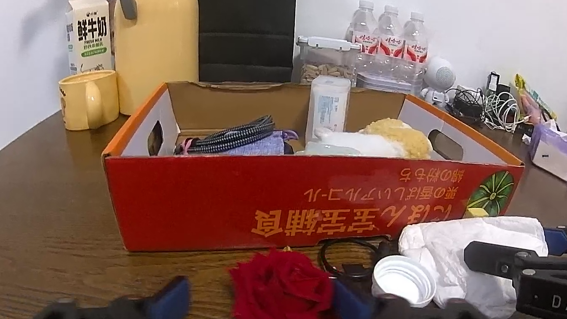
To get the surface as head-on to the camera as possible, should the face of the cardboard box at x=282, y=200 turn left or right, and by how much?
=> Turn it left by 12°.
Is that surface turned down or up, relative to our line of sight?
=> Down.
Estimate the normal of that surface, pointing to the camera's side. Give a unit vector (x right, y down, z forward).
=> [0.18, 0.46, -0.87]
